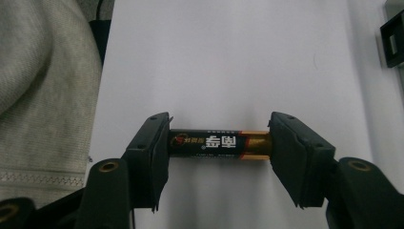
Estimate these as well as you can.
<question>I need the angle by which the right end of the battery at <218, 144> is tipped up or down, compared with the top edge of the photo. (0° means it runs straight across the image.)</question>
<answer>Down by 2 degrees.</answer>
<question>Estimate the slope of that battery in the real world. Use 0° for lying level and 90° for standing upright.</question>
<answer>0 degrees.</answer>
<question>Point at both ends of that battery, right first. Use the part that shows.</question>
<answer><271, 146> and <168, 143></answer>
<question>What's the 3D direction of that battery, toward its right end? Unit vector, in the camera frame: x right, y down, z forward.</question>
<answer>x=1.00, y=0.03, z=-0.01</answer>
